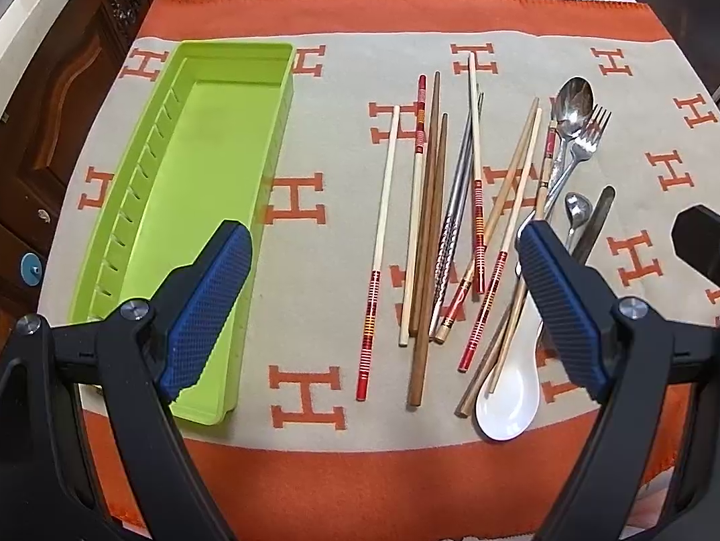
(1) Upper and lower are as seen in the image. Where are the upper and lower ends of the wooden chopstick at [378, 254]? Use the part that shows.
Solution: [396, 104] and [359, 401]
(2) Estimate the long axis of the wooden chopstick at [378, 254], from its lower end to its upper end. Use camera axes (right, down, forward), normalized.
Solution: (0.14, -0.94, 0.30)
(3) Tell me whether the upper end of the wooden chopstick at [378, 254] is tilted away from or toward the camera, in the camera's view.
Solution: Away
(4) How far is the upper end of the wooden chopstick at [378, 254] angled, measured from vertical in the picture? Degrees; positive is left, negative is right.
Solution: -7
